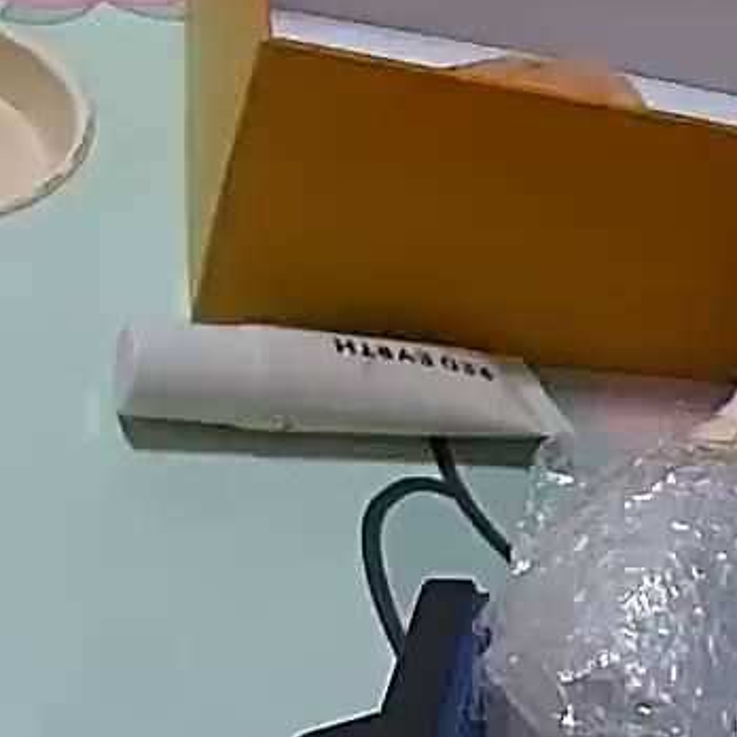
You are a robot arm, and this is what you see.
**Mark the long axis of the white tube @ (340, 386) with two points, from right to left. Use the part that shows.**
(568, 402) and (114, 368)

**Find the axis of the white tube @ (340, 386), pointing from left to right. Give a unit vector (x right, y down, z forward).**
(0.94, 0.07, 0.32)

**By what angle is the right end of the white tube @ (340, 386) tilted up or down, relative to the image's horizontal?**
down by 4°

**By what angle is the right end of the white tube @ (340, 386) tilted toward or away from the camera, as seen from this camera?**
away from the camera by 18°

